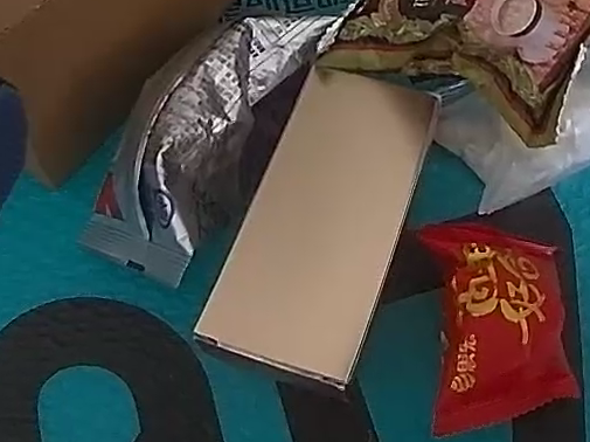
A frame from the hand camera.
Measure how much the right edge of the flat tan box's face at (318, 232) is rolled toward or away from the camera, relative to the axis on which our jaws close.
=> 0°.
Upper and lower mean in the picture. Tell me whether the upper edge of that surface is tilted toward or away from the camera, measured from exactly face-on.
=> Away from the camera.
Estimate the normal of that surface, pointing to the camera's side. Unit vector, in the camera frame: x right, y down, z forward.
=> x=-0.01, y=-0.37, z=-0.93
